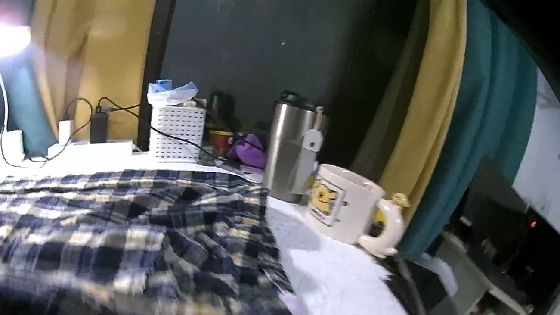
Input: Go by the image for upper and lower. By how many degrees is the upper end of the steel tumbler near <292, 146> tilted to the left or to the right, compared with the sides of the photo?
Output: right by 10°
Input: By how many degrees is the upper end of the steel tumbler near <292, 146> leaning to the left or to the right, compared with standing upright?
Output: left by 5°
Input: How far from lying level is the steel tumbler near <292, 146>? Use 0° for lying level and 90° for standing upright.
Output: 84°
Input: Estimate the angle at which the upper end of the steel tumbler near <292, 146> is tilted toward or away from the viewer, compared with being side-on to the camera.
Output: toward by 6°
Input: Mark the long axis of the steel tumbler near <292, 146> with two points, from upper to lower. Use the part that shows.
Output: <301, 93> and <281, 200>
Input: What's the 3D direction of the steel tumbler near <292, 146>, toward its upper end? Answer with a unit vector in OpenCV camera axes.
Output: [0.19, -0.97, -0.15]
